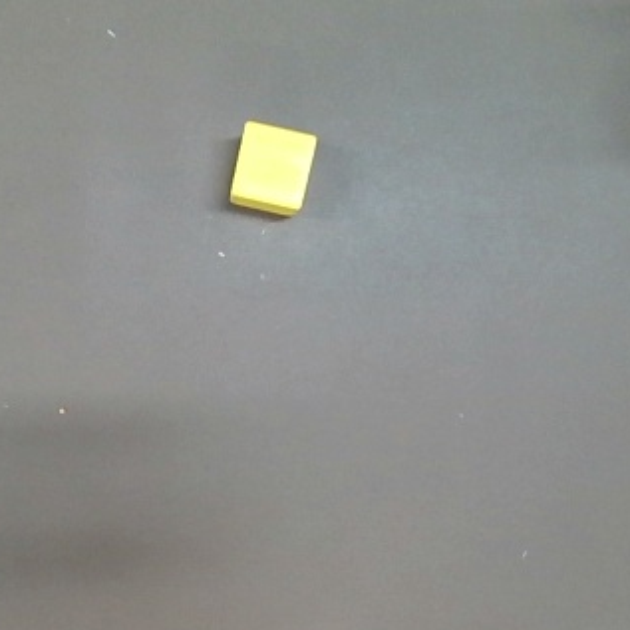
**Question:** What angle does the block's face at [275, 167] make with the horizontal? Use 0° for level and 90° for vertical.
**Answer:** 2 degrees

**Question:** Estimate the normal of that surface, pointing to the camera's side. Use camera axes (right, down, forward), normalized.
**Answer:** [0.09, 0.03, -1.00]

